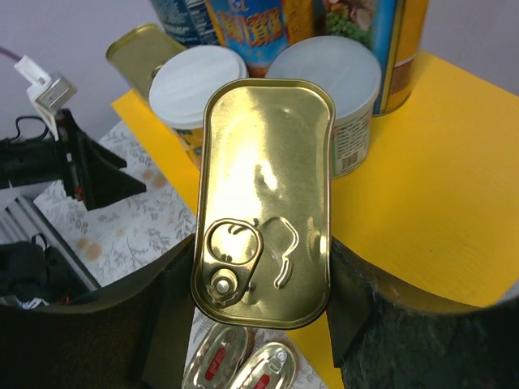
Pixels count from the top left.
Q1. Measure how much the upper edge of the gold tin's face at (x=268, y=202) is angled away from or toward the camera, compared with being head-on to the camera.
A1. 12 degrees away.

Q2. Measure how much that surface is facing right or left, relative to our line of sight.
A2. 3 degrees left.

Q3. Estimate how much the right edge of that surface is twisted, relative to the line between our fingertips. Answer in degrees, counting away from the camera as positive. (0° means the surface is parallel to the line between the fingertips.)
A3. -4

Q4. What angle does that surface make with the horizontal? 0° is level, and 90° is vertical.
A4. 16 degrees.

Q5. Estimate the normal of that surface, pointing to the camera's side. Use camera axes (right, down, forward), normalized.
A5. (-0.08, -0.23, -0.97)

